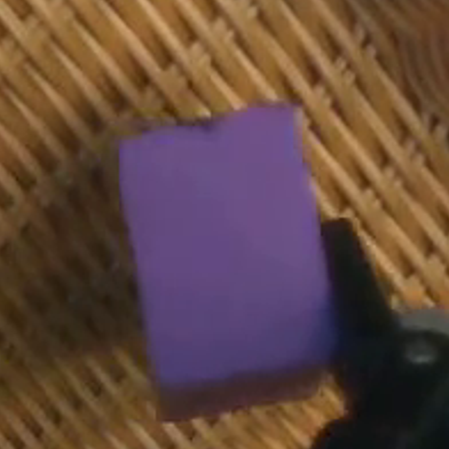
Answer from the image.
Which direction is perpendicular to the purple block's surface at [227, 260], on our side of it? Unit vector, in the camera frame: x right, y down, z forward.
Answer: (-0.03, -0.30, -0.95)
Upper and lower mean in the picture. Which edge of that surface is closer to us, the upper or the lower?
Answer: lower
